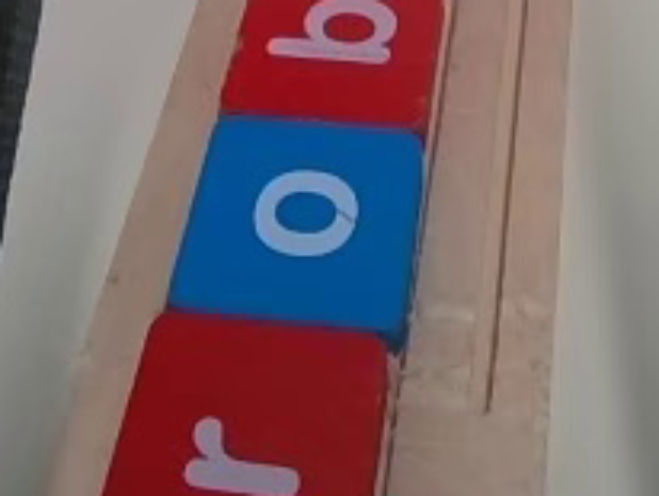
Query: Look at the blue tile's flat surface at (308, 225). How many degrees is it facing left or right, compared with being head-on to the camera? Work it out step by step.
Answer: Normal (right, down, forward): (-0.06, -0.52, -0.85)
Result: 5° left
